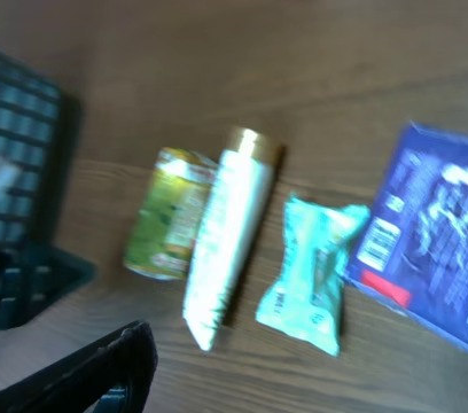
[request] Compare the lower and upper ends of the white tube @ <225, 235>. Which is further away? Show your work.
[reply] Ends: upper <255, 132>; lower <192, 348>
Axis, lower to upper (right, down, forward): [0.27, -0.95, -0.12]
Result: the lower end
